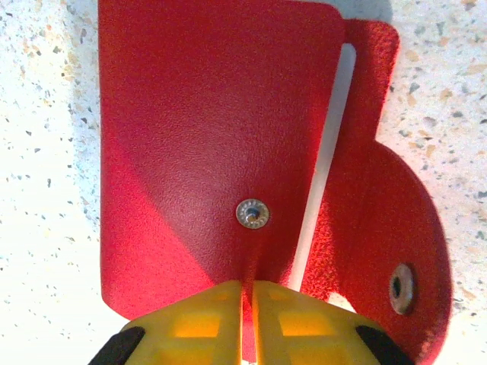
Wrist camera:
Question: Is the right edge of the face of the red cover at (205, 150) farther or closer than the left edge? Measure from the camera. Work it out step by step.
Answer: Normal (right, down, forward): (-0.28, 0.27, -0.92)
Result: closer

